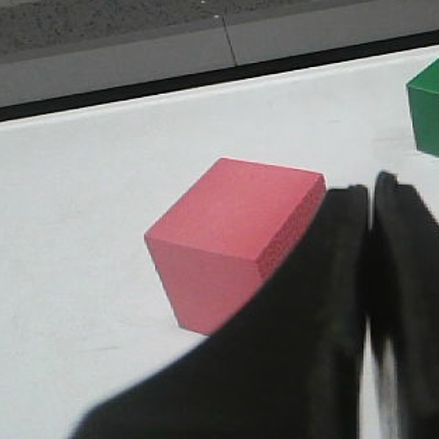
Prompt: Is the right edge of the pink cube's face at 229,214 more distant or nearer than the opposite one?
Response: nearer

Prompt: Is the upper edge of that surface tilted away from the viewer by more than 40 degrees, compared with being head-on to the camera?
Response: yes

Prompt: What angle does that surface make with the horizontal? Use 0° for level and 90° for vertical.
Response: 1 degree

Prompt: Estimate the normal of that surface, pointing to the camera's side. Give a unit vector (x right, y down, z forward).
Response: (-0.28, -0.74, -0.61)

